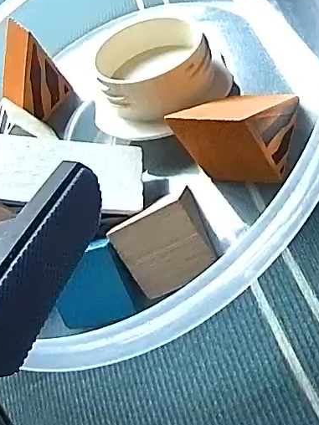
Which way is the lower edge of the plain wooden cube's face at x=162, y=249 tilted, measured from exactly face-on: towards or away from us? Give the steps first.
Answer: Normal (right, down, forward): [-0.15, 0.24, -0.96]
Result: away
